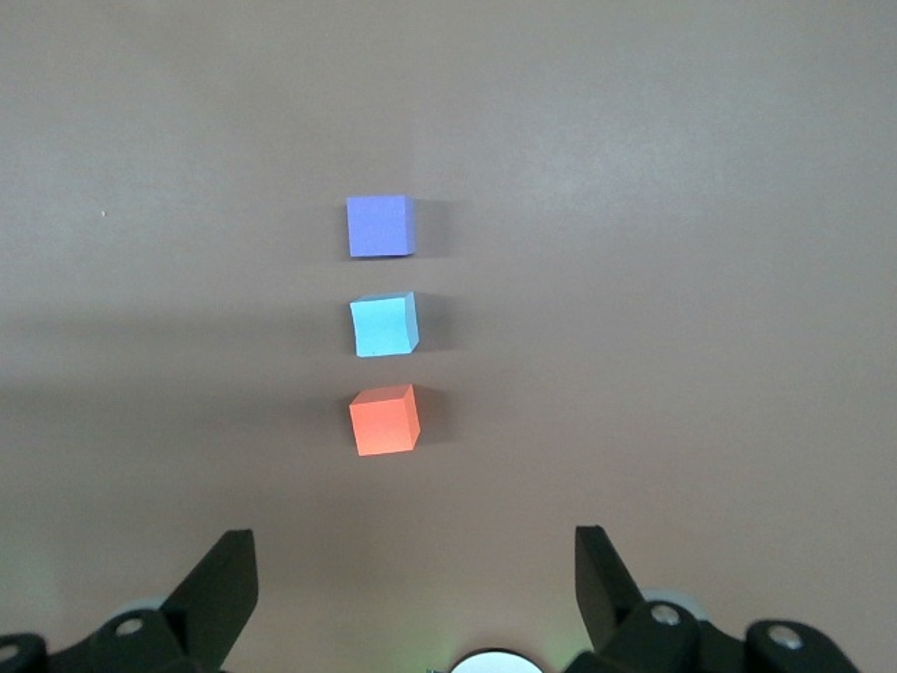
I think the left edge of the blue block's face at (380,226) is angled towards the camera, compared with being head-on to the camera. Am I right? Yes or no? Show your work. Normal (right, down, forward): [-0.08, 0.23, -0.97]
Result: No.
